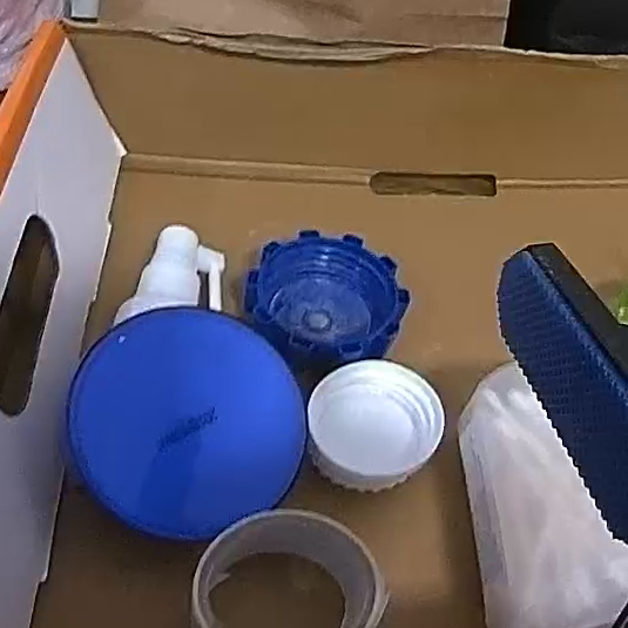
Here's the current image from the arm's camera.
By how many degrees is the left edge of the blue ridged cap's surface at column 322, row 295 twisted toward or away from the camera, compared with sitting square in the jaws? 4 degrees toward the camera
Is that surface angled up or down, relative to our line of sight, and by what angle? 40 degrees up
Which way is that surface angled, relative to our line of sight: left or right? Right
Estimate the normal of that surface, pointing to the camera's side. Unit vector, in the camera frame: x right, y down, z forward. [0.19, -0.61, -0.77]
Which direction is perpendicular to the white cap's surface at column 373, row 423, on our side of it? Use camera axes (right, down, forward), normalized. [0.19, -0.56, -0.81]
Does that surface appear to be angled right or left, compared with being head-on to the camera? Right
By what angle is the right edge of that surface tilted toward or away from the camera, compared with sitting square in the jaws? 3 degrees away from the camera
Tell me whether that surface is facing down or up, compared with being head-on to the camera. Up
